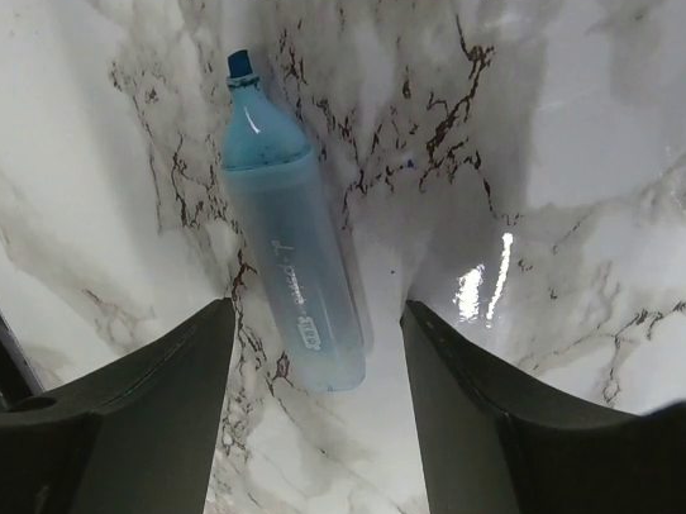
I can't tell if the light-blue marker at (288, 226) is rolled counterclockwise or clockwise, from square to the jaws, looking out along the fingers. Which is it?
counterclockwise
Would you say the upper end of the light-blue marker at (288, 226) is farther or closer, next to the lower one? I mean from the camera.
closer
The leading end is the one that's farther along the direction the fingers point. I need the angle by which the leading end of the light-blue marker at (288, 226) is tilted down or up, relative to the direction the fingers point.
up by 71 degrees
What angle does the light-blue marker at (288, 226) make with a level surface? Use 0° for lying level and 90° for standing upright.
1 degree
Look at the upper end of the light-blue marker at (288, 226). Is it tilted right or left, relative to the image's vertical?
left
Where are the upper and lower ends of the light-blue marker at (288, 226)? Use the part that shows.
(235, 52) and (339, 392)
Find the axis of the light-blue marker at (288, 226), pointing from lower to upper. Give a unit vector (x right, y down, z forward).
[-0.21, -0.83, -0.52]
